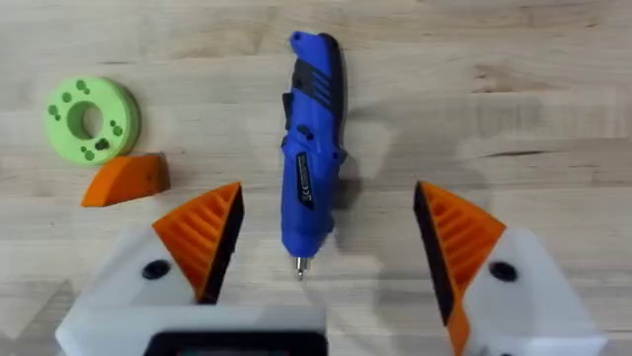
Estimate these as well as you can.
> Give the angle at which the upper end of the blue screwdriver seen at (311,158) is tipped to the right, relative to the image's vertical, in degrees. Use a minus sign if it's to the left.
5
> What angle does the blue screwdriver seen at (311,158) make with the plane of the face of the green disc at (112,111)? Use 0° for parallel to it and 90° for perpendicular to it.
3 deg.
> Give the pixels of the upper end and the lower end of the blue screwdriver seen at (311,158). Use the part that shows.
(323,33) and (300,279)
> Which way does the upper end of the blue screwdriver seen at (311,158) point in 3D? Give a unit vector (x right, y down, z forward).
x=0.09, y=-0.99, z=-0.04
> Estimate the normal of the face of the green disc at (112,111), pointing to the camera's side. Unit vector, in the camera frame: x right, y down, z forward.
x=-0.09, y=0.08, z=-0.99
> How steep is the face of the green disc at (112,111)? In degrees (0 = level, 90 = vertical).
0 deg.
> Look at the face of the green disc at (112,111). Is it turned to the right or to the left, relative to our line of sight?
To the left.
